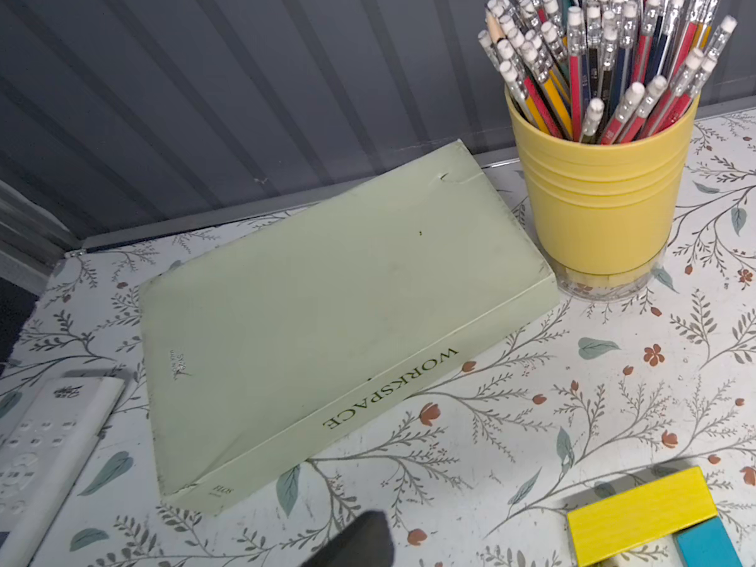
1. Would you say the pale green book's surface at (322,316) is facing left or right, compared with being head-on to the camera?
left
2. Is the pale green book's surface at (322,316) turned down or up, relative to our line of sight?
up
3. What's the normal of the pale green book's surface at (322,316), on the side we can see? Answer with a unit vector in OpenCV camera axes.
(-0.39, -0.54, -0.75)
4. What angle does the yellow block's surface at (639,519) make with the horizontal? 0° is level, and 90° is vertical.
1 degree
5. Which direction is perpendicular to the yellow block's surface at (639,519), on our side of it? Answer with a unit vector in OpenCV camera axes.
(-0.40, -0.54, -0.74)
